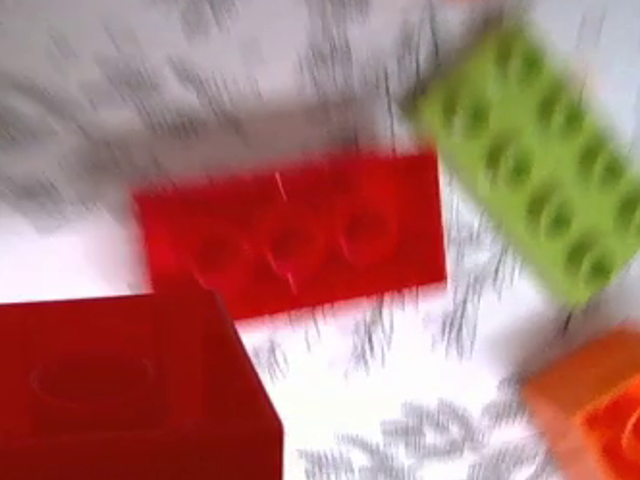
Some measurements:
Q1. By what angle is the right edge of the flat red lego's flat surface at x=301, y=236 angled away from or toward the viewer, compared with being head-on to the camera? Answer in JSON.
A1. {"direction": "away", "degrees": 20}

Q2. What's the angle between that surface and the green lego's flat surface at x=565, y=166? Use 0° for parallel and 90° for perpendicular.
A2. 3°

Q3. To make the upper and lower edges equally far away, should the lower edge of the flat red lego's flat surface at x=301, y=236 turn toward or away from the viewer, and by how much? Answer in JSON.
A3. {"turn": "toward", "degrees": 9}

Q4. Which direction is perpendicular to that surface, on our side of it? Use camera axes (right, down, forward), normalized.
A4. (0.36, 0.15, -0.92)

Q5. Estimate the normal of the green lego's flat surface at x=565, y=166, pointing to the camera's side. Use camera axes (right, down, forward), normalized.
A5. (0.32, 0.17, -0.93)

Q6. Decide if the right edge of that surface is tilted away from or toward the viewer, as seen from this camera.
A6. away

